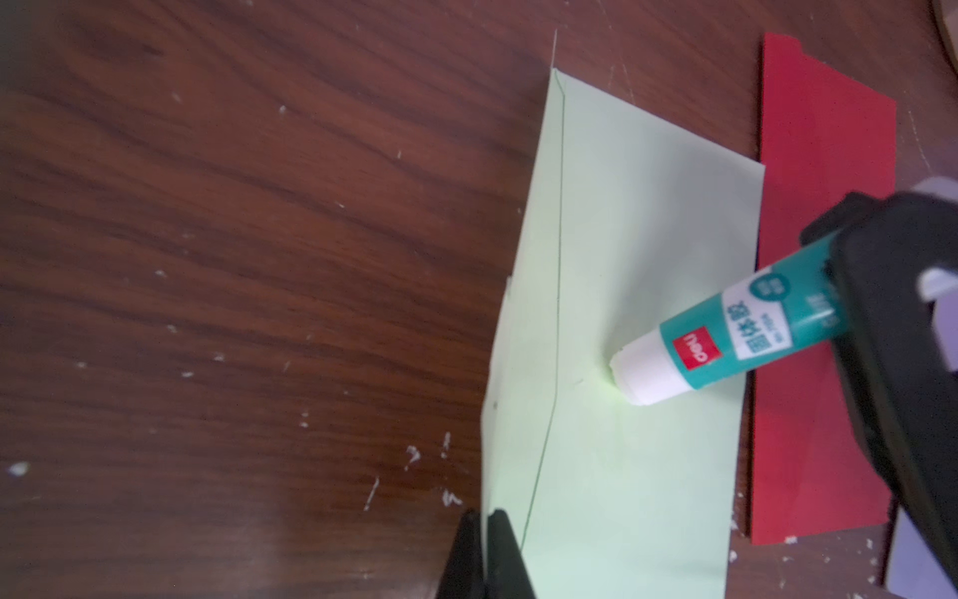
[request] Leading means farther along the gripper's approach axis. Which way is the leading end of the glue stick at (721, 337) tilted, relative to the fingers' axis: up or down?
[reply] Down
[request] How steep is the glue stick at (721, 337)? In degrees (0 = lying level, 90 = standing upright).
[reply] 58°
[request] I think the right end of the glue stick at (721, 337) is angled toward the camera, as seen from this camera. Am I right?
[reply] Yes
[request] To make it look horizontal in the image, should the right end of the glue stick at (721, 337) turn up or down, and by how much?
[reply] Turn it down by 25°
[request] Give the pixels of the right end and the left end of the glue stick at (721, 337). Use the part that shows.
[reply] (865, 271) and (617, 386)
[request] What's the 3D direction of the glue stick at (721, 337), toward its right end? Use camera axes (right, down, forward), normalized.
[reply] (0.50, -0.52, -0.69)
